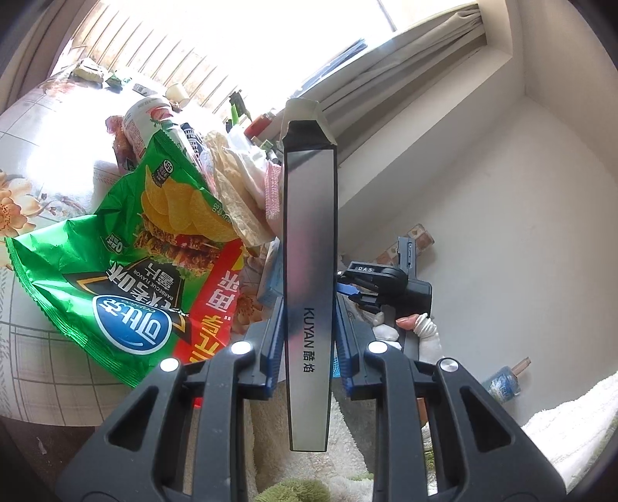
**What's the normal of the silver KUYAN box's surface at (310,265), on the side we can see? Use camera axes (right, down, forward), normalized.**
x=0.01, y=0.14, z=-0.99

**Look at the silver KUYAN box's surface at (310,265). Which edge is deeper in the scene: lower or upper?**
Lower

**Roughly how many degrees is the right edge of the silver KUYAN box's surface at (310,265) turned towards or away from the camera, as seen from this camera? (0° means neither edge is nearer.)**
1 degree away

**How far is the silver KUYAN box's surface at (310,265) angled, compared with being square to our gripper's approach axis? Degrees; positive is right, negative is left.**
1

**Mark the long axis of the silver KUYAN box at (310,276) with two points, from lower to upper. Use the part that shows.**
(310,452) and (310,99)

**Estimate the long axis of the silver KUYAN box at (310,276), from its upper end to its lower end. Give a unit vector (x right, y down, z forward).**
x=0.00, y=0.99, z=0.14

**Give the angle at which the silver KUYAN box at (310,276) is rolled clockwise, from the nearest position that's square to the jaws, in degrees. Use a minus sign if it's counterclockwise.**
0

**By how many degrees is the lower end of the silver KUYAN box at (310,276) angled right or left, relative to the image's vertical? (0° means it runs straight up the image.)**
0 degrees

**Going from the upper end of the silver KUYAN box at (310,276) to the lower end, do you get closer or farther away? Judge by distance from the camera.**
Farther away

